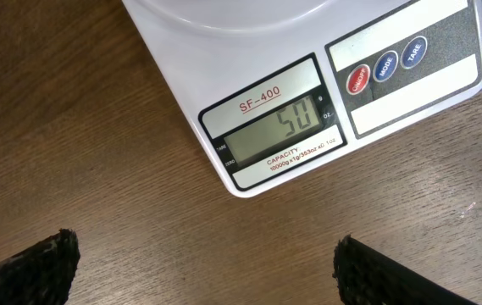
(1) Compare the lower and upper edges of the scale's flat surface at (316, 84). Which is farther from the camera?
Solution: lower
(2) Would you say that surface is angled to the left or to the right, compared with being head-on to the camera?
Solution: right
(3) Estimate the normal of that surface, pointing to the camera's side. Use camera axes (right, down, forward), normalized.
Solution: (0.10, 0.36, -0.93)
